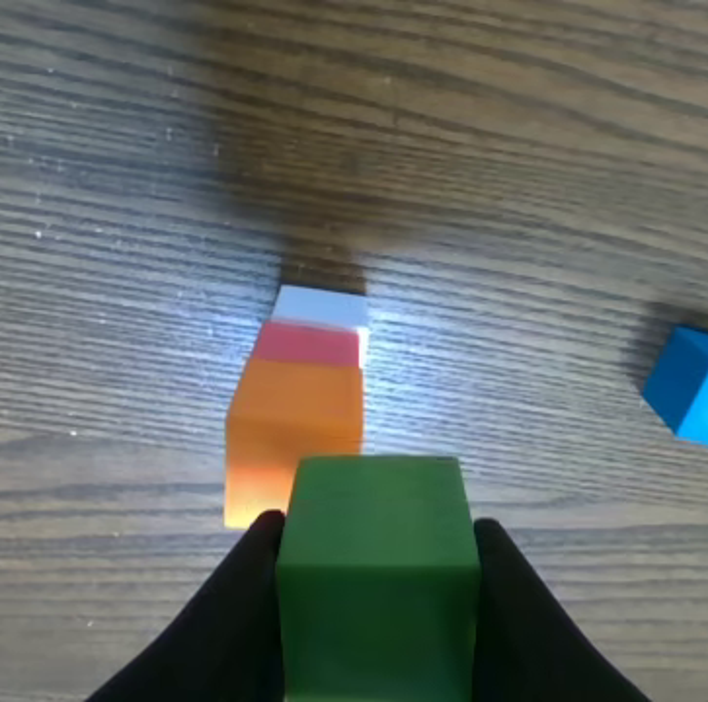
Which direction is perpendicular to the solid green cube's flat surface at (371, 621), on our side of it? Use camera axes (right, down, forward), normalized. x=-0.02, y=0.26, z=-0.97
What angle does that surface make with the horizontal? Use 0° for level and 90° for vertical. 8 degrees
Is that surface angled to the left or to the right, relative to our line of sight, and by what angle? 0 degrees
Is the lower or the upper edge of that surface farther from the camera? Lower
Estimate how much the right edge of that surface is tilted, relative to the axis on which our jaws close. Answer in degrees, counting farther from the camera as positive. 5
